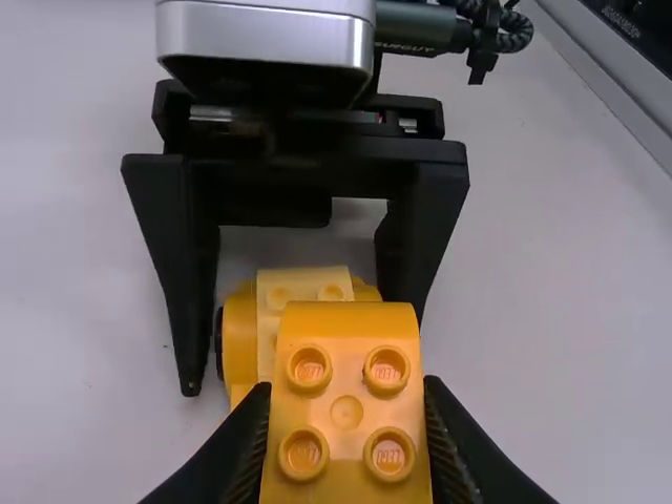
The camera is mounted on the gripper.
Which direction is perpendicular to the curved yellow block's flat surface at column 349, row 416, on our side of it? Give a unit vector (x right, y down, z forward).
(-0.03, -0.52, -0.85)
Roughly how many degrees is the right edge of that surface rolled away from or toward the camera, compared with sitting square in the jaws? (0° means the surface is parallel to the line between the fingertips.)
0°
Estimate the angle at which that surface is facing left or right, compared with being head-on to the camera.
0°
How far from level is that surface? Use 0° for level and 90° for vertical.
11°
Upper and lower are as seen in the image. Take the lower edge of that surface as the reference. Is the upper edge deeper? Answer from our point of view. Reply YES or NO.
YES
